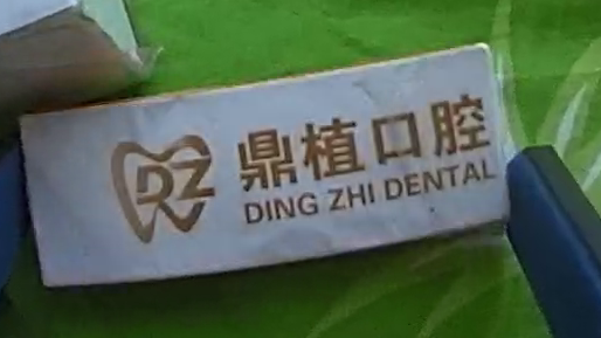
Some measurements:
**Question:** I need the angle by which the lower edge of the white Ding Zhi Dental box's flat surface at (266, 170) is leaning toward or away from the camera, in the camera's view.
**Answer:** Away from the camera by 3 degrees.

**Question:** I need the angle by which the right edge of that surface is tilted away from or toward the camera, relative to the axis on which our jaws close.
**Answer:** Toward the camera by 2 degrees.

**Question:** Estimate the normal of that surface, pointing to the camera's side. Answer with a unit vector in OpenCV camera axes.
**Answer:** [0.02, 0.05, -1.00]

